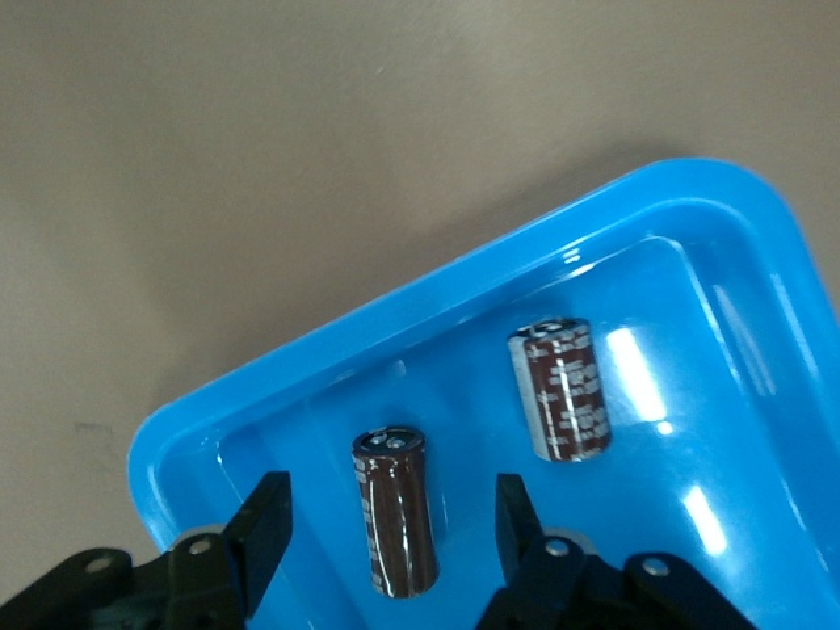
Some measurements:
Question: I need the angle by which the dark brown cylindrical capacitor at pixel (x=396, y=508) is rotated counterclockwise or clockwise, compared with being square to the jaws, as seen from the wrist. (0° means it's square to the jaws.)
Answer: 5 deg counterclockwise.

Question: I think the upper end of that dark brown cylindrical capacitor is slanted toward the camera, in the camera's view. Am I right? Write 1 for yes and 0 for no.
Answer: 1

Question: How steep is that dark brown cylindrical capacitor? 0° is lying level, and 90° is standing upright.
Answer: 2 deg.

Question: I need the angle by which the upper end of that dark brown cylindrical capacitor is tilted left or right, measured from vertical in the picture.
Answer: 7 deg left.

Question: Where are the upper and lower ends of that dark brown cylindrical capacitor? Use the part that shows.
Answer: (x=385, y=427) and (x=407, y=597)

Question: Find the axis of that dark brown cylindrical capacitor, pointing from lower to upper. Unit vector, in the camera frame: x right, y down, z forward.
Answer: x=-0.12, y=-0.99, z=-0.10

